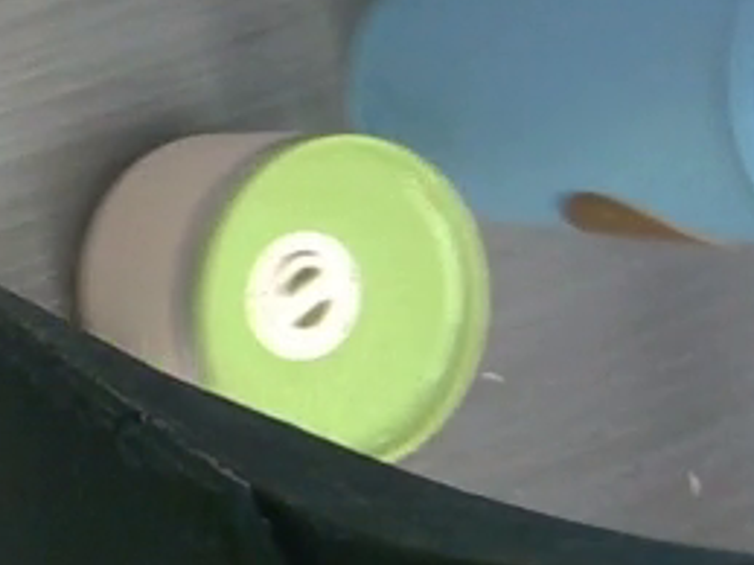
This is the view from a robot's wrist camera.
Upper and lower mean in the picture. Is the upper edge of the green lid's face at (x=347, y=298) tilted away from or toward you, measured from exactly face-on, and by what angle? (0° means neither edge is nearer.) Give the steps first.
Normal (right, down, forward): x=0.69, y=0.15, z=-0.71
Result: 12° toward.
